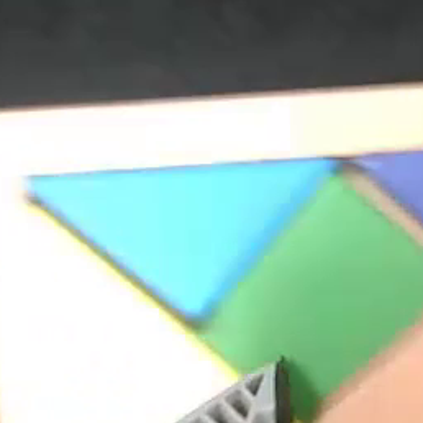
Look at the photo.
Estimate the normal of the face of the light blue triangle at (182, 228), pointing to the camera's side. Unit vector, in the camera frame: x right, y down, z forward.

[-0.11, 0.15, -0.98]

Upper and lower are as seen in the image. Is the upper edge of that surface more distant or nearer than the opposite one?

Nearer

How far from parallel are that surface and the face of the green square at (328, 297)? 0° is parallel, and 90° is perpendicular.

1 degree

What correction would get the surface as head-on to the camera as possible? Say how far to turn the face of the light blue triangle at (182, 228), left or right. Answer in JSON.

{"turn": "right", "degrees": 9}

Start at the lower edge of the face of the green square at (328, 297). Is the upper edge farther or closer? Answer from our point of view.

Closer

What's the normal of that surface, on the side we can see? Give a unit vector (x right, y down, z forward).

[-0.13, 0.15, -0.98]

